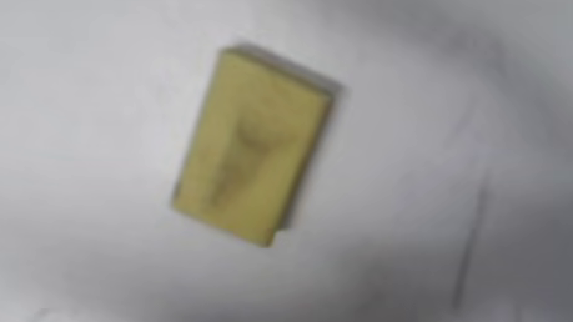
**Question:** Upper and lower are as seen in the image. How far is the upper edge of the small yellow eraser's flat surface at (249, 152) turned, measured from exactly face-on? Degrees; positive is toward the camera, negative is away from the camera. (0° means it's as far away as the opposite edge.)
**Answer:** 15

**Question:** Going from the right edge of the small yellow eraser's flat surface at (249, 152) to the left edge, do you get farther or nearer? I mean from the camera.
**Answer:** farther

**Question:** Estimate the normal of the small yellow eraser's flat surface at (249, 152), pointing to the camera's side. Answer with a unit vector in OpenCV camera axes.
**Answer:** x=-0.12, y=0.26, z=-0.96

